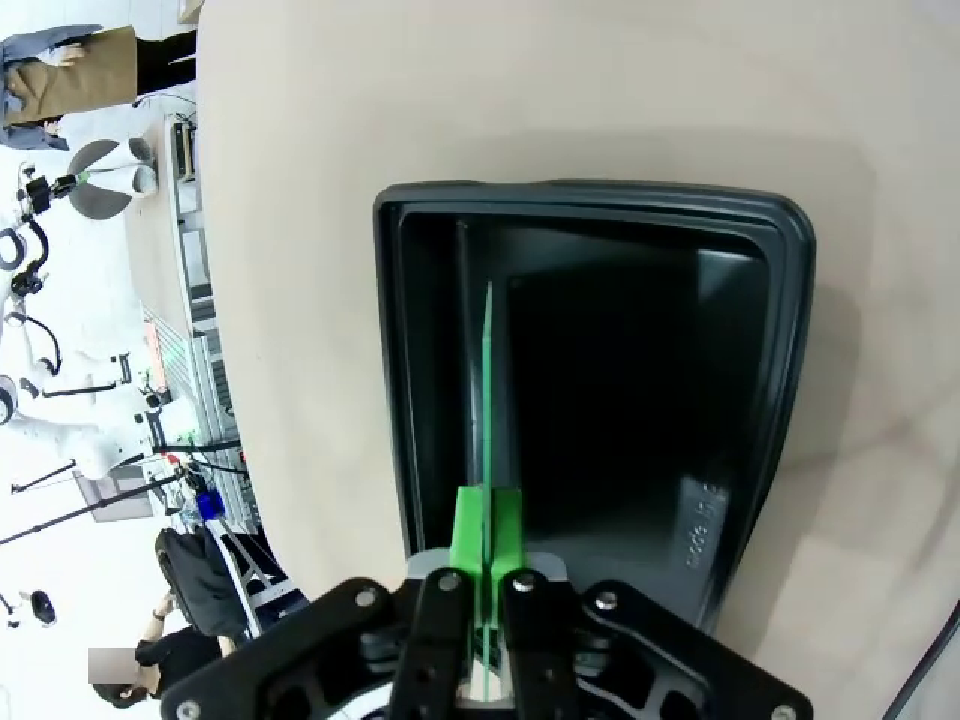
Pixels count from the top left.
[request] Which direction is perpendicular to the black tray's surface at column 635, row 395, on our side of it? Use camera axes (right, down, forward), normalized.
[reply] (-0.72, 0.25, -0.64)
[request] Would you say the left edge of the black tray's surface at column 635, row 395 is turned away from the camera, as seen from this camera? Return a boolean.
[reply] True
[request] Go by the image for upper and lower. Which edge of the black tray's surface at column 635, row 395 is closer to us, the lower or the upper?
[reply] The upper edge.
